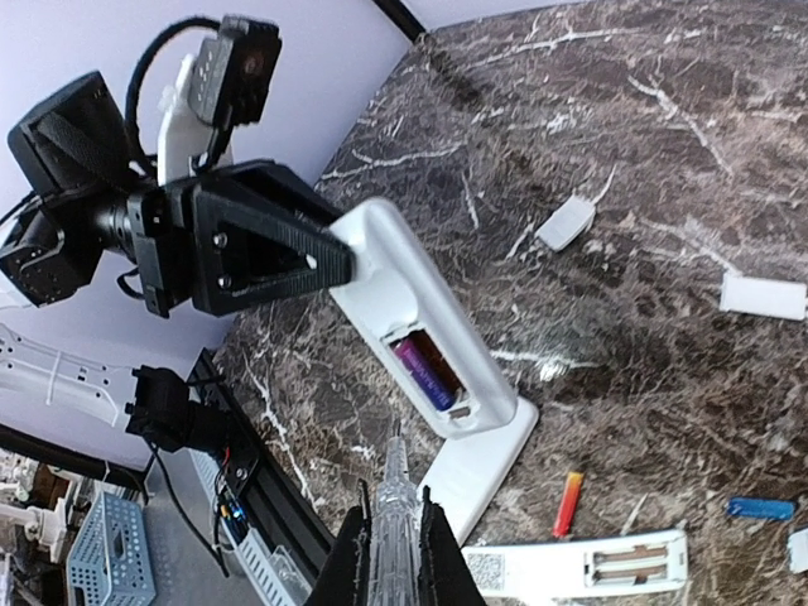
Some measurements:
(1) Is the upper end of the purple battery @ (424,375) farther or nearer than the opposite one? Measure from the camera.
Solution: Nearer
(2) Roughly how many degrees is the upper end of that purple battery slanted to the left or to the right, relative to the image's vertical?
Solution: To the left by 36°
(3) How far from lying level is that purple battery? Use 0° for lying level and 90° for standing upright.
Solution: 57°
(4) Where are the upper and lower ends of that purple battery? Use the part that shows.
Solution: (399,341) and (448,409)
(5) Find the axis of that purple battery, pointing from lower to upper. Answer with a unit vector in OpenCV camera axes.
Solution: [-0.55, -0.79, -0.26]
